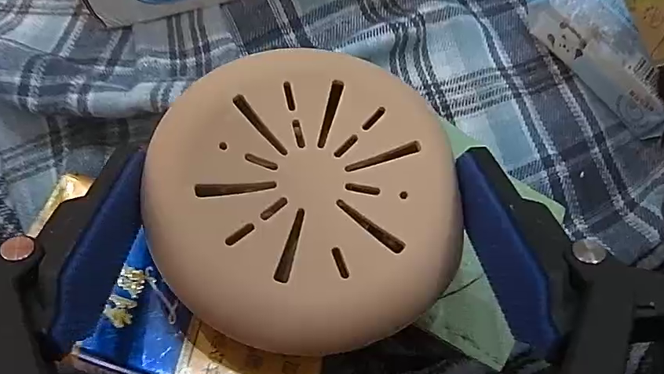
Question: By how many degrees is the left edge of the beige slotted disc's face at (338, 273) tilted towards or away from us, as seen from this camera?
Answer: 7° towards

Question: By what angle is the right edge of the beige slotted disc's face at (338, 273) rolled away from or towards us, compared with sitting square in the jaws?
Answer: 1° away

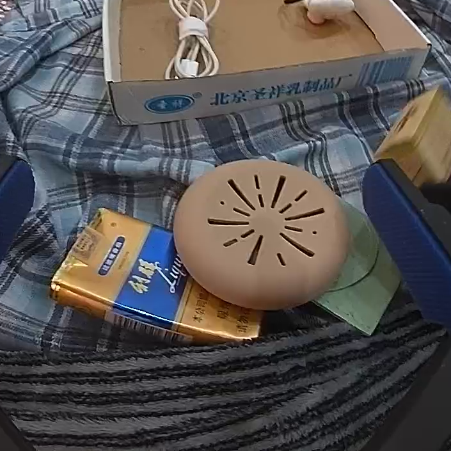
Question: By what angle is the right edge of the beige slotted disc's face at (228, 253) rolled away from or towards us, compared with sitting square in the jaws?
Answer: 5° away

